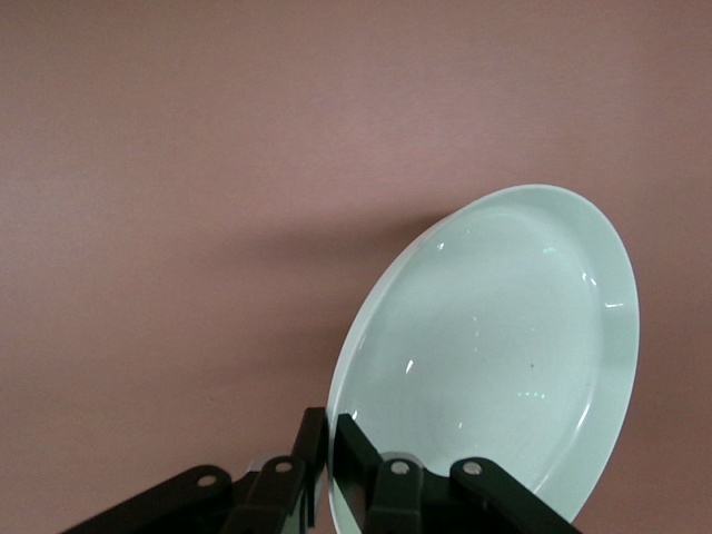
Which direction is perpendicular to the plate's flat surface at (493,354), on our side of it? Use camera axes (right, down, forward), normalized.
(0.35, 0.25, -0.91)
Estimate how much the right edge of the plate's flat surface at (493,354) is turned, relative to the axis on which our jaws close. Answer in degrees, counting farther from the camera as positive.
21
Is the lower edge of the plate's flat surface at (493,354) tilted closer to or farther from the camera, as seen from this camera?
Farther
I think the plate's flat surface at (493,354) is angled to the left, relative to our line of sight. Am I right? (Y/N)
N
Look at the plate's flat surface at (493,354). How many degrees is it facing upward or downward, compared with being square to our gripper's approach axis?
11° down
